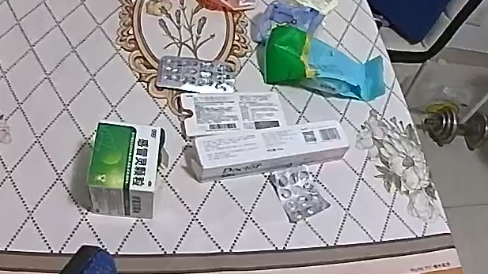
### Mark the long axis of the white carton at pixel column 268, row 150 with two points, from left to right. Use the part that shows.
column 187, row 160 and column 349, row 139

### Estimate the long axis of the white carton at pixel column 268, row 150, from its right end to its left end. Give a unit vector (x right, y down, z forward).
x=-0.95, y=0.11, z=-0.30

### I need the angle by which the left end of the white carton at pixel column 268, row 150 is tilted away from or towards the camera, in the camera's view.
towards by 20 deg

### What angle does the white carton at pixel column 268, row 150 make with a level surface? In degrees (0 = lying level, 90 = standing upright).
1 deg

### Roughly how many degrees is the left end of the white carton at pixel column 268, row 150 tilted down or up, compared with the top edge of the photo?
down by 8 deg

